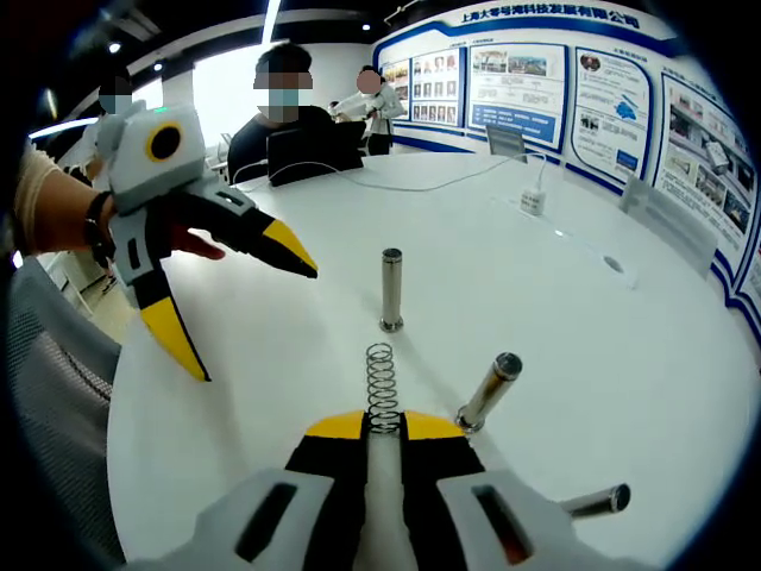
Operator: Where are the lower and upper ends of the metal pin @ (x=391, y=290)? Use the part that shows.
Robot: (x=391, y=332) and (x=391, y=249)
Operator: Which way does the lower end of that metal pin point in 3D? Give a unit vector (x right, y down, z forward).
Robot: [0.03, 0.77, 0.64]
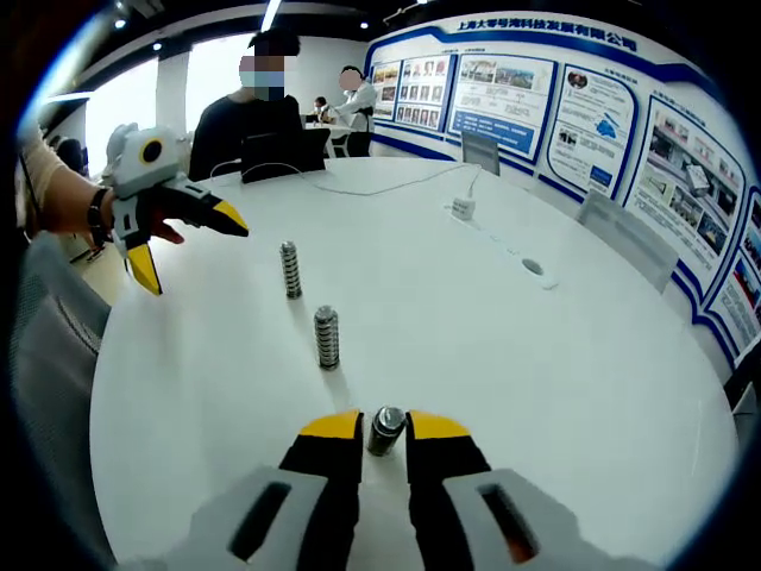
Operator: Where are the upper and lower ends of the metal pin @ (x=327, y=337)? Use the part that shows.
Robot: (x=325, y=306) and (x=329, y=369)
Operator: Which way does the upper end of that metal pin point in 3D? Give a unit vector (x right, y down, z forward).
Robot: [0.11, -0.78, -0.62]
